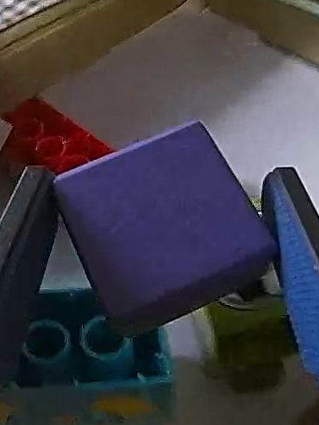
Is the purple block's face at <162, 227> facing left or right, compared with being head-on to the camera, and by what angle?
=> left by 4°
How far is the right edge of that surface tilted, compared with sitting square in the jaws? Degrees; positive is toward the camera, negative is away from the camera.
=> 4
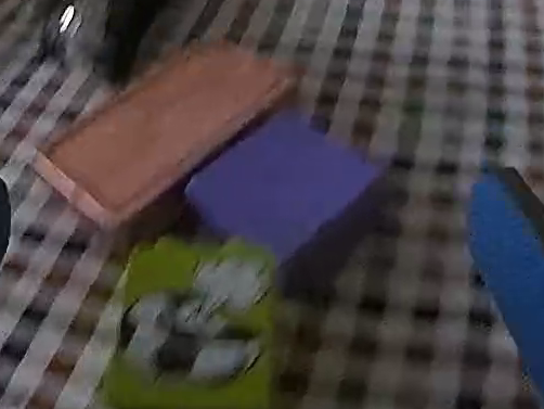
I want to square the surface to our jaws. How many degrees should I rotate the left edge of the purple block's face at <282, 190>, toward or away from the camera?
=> turn it toward the camera by 6°
